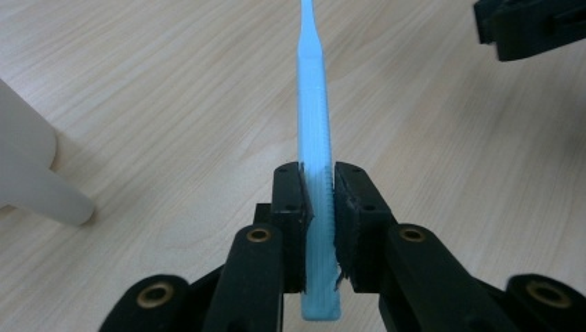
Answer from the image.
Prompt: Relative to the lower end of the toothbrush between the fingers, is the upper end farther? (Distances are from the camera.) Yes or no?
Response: Yes

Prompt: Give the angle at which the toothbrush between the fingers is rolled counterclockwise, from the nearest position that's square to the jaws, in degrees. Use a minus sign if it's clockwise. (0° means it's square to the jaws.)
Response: 2

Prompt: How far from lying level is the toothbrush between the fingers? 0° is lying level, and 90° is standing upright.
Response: 7°

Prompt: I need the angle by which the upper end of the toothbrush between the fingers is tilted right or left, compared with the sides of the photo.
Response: 3° left

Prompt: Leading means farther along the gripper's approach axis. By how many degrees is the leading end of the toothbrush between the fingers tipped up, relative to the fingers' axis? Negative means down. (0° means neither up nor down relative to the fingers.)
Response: 53

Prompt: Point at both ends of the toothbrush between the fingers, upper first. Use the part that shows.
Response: (306, 0) and (324, 320)

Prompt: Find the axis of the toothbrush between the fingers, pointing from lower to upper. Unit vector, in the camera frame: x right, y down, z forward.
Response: [-0.03, -0.95, 0.32]

